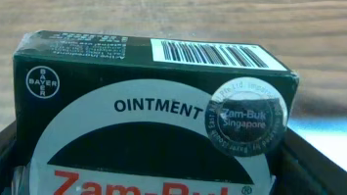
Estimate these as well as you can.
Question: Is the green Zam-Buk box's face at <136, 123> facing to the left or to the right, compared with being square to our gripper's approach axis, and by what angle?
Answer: 1° left.

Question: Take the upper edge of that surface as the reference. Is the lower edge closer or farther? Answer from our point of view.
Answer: Farther.

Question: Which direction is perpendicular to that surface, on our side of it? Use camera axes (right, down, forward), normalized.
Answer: [0.10, 0.39, -0.92]

